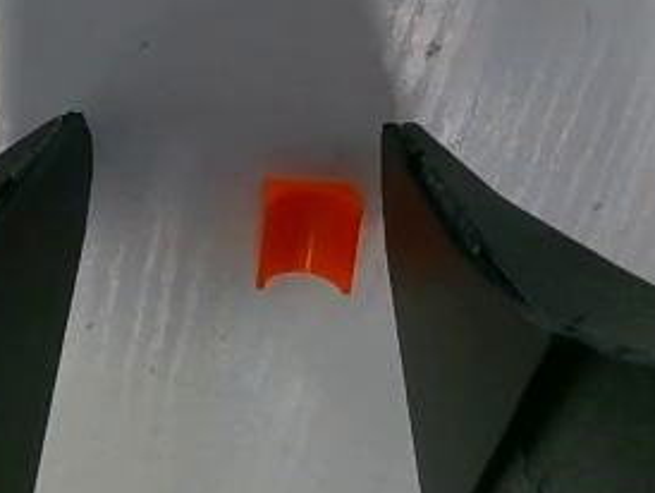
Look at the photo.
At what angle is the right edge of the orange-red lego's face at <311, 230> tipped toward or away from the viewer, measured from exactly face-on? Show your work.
Normal (right, down, forward): (0.08, 0.33, -0.94)
Result: away by 4°
